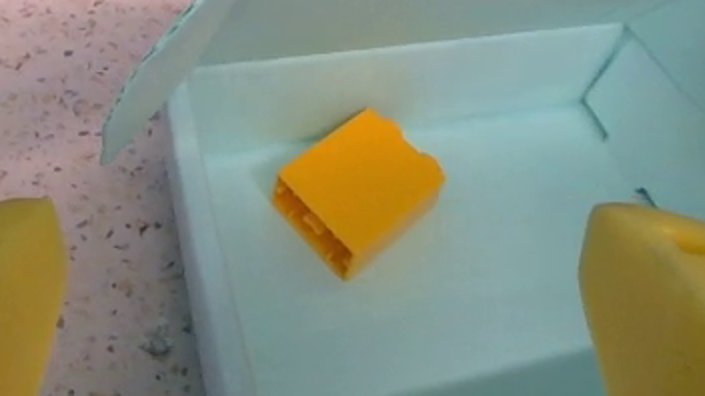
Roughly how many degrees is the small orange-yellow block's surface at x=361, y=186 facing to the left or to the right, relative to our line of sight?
To the right by 14 degrees
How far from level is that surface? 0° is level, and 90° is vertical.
3 degrees
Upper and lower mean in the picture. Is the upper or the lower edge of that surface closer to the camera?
The lower edge
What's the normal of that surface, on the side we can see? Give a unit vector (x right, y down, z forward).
[0.20, -0.47, -0.86]
